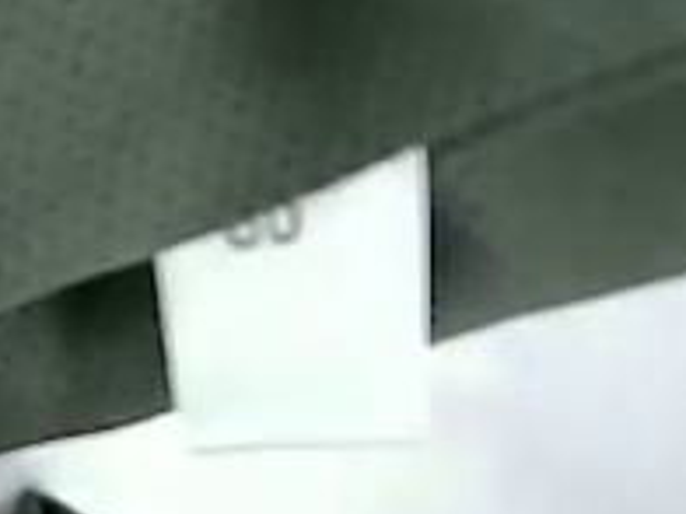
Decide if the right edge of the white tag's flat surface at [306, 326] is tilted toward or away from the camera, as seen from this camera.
away from the camera
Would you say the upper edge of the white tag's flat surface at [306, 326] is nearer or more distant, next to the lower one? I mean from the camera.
nearer
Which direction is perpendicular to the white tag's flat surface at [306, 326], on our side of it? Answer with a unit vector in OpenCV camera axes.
(0.31, 0.35, -0.88)
